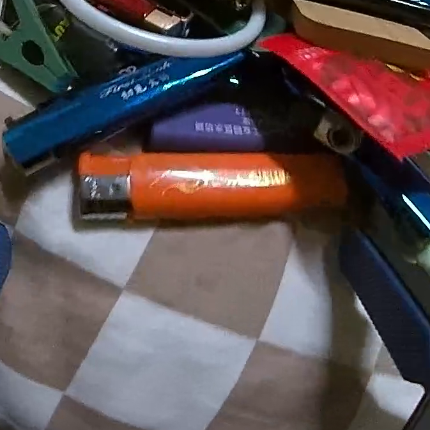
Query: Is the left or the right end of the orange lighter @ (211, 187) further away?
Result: Right
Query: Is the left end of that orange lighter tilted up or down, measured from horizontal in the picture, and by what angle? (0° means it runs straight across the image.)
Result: Down by 1 deg
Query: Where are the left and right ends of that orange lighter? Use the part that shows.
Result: (73, 187) and (348, 181)
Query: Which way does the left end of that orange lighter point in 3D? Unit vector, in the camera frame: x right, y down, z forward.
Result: [-0.96, 0.03, -0.26]
